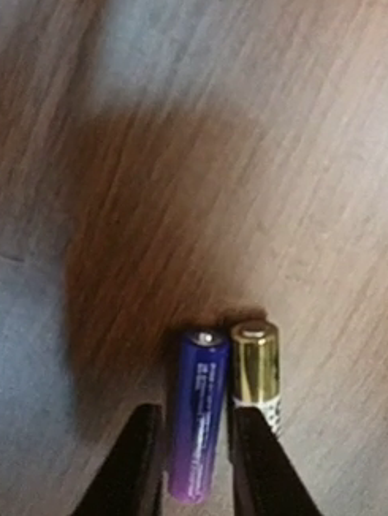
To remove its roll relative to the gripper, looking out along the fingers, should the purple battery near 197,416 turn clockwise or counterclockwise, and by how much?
Turn it 6 degrees CCW.

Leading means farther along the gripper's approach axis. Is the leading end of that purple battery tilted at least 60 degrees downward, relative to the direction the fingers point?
No.

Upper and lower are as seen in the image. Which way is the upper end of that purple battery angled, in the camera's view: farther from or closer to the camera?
Closer.

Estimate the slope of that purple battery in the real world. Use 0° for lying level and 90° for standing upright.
2 degrees.

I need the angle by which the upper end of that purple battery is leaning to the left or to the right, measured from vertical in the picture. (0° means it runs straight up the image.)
8 degrees right.

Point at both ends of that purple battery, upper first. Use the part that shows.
209,330 and 185,502

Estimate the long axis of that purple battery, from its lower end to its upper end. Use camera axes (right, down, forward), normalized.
[0.11, -0.96, -0.25]

